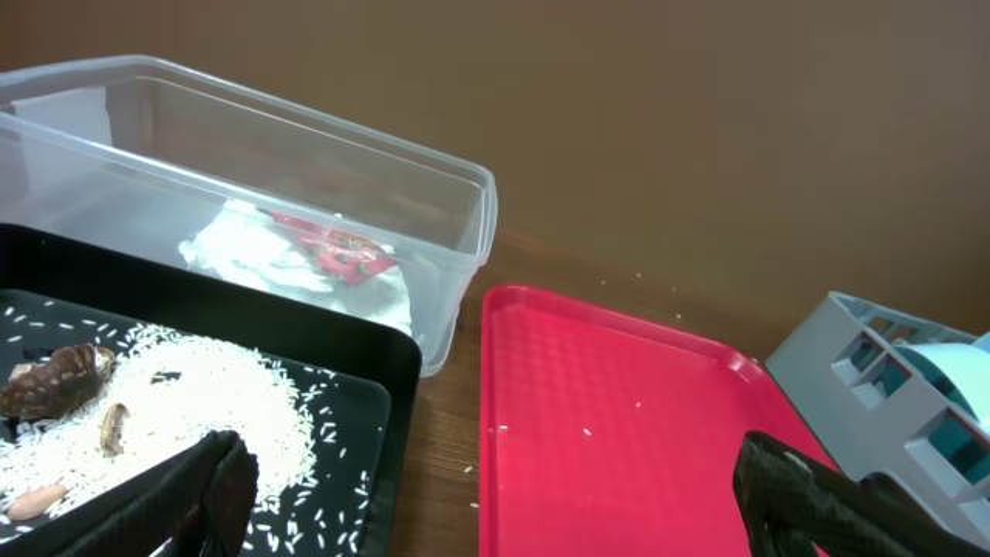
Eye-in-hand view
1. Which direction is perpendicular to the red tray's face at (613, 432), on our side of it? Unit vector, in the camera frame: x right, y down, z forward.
[0.33, -0.81, -0.48]
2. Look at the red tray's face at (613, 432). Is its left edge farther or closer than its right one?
Closer.
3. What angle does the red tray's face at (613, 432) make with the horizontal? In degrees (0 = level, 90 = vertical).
1 deg.
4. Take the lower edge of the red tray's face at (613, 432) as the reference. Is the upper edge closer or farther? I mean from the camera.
Farther.
